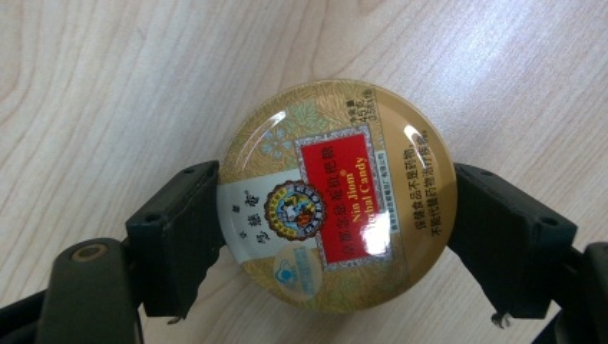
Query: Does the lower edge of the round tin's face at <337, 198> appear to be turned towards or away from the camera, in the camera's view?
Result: away
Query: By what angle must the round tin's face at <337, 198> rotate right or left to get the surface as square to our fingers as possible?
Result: turn it 4 degrees right
